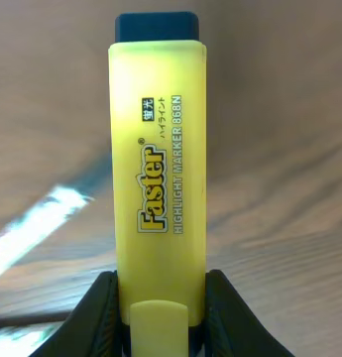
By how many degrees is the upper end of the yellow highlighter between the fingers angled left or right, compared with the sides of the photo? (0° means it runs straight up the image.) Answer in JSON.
{"direction": "left", "degrees": 2}
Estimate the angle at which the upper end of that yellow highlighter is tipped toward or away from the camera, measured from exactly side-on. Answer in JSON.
{"direction": "toward", "degrees": 3}
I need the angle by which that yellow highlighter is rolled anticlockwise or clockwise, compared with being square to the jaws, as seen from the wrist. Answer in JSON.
{"direction": "anticlockwise", "degrees": 3}
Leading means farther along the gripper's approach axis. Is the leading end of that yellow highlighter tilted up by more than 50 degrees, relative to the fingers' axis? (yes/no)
yes
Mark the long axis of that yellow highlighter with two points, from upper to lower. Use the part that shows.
(149, 12) and (164, 356)
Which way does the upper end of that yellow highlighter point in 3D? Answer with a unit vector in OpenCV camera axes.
[-0.04, -1.00, -0.03]
